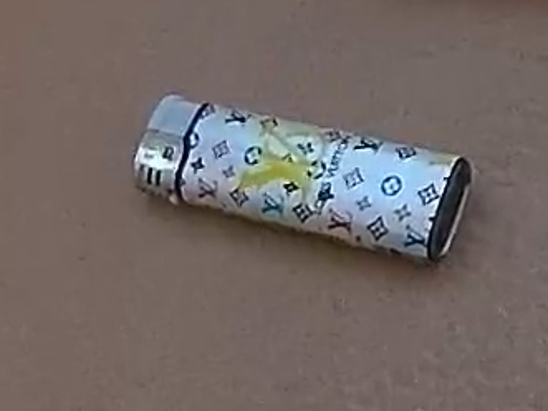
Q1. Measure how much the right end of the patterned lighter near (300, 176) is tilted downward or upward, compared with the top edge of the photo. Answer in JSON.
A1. {"direction": "down", "degrees": 14}

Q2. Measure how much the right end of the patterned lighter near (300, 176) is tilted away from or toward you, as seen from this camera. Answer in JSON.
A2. {"direction": "toward", "degrees": 32}

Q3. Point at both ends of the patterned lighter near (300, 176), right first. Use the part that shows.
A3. (462, 216) and (140, 133)

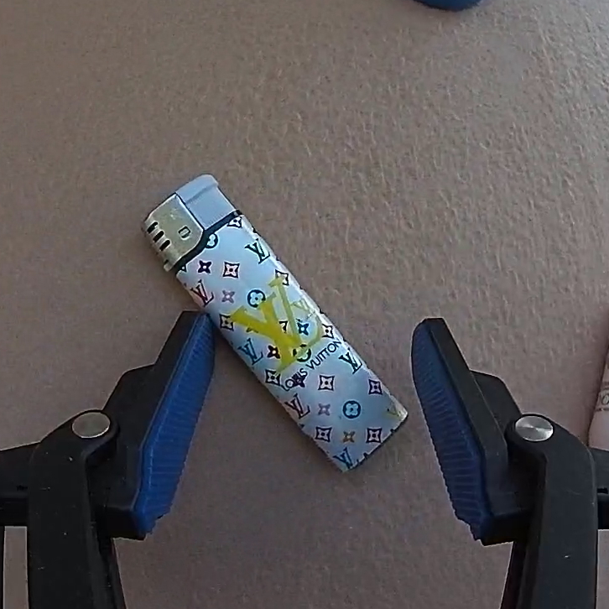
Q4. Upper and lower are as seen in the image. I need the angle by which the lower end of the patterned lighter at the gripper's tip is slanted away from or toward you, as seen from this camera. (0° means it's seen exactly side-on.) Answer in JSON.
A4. {"direction": "away", "degrees": 1}

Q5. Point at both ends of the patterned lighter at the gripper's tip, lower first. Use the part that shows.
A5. (378, 448) and (173, 193)

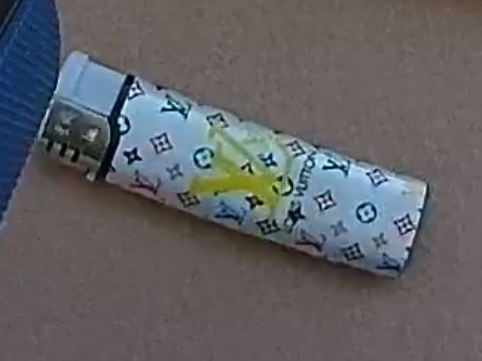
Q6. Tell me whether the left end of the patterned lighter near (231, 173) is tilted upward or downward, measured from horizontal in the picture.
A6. Up.

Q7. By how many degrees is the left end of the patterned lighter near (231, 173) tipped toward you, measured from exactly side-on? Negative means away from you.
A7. 6

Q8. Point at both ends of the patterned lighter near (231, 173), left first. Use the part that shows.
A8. (49, 99) and (417, 234)

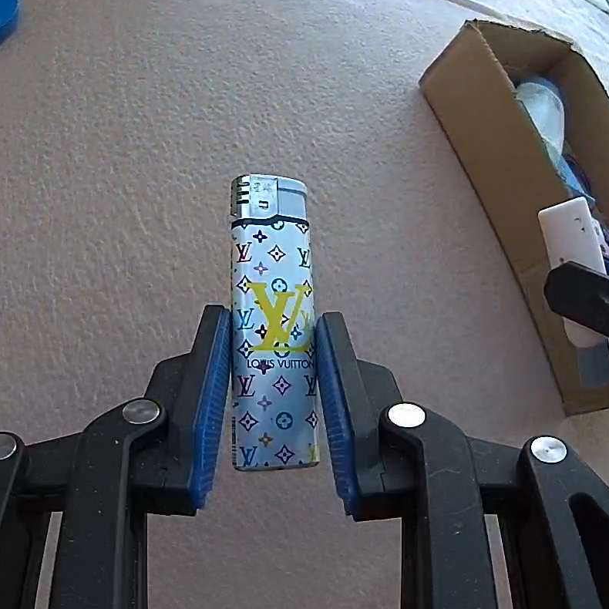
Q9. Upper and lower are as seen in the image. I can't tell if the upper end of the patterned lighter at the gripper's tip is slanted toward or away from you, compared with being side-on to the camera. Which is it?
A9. Away.

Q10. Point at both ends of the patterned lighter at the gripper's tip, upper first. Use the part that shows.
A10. (272, 174) and (272, 469)

